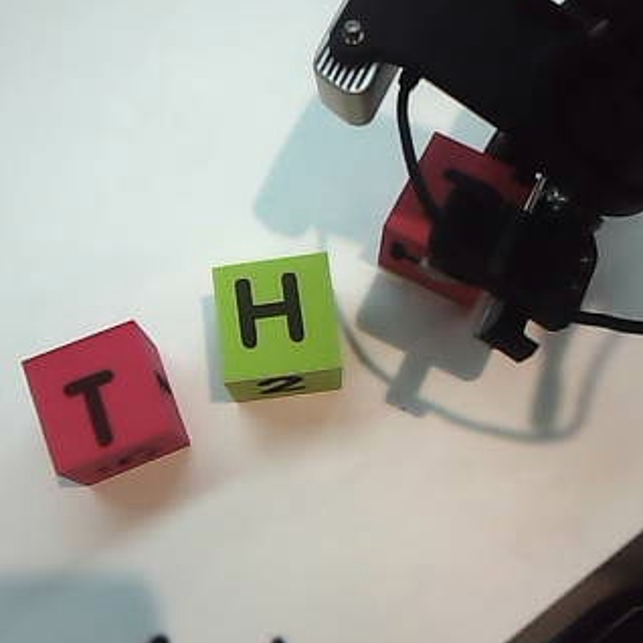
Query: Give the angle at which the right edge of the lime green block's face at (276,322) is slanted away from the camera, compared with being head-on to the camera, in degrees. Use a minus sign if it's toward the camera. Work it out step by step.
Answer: Normal (right, down, forward): [0.00, -0.25, -0.97]
Result: -3
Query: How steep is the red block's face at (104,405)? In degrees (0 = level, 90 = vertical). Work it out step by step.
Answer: Normal (right, down, forward): [-0.01, -0.26, -0.96]
Up: [-0.02, -0.26, -0.97]
Result: 1°
